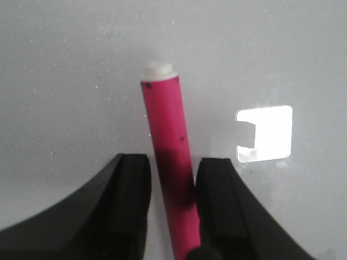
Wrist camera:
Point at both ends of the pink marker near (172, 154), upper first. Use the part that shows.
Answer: (157, 62) and (190, 258)
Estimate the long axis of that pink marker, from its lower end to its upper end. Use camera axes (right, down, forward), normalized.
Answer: [-0.15, -0.92, -0.36]
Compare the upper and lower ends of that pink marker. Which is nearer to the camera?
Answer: upper
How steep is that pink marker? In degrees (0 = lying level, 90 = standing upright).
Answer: 0°
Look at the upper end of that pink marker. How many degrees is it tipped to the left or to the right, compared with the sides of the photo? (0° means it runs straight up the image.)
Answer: left by 10°
